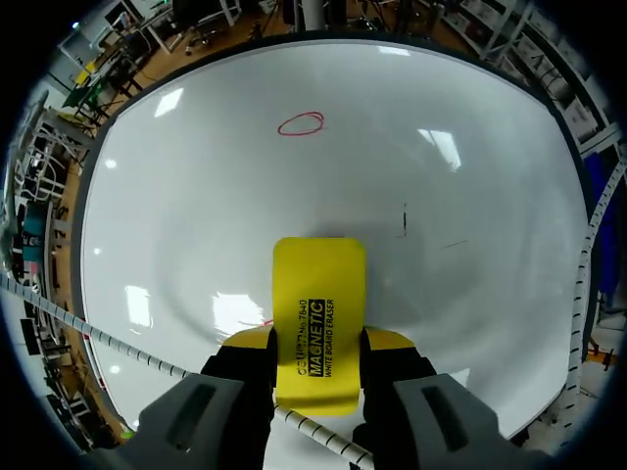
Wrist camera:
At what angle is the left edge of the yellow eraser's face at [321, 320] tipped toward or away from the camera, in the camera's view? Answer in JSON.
{"direction": "toward", "degrees": 3}

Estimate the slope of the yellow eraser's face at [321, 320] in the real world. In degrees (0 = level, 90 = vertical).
7 degrees

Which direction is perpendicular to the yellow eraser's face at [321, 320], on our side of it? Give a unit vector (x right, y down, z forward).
[0.01, -0.22, -0.98]

